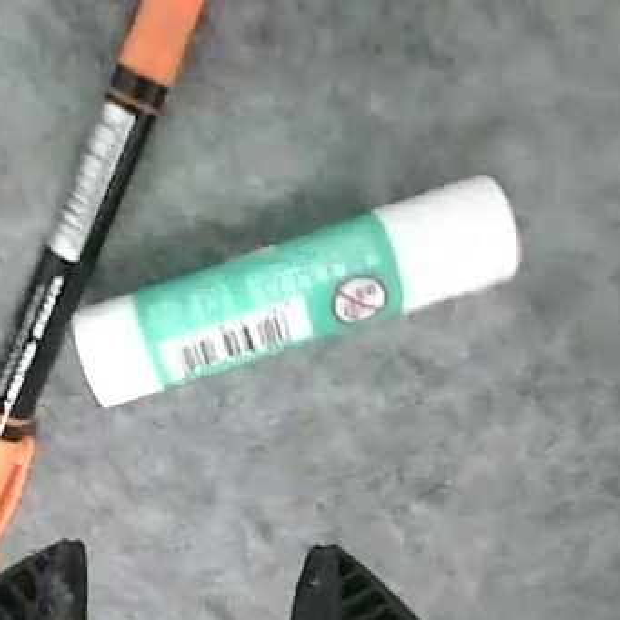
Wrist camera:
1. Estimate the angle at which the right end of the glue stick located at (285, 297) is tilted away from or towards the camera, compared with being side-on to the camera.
away by 5°
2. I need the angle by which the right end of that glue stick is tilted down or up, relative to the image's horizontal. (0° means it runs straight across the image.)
up by 18°
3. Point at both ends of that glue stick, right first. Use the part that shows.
(516, 222) and (80, 364)
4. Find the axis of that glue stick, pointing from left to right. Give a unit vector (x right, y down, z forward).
x=0.95, y=-0.30, z=0.10
